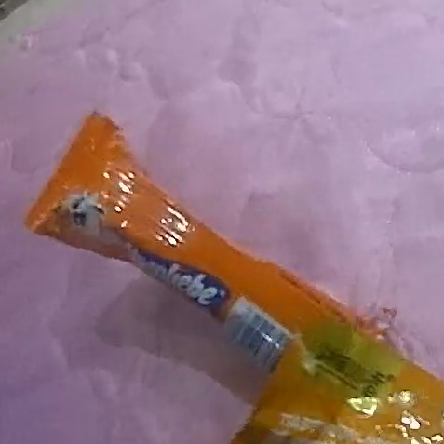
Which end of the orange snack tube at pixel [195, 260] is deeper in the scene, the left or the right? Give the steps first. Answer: Ends: left [54, 164]; right [339, 357]
Axis, right to left (right, down, forward): (-0.78, -0.50, 0.38)
Result: the left end
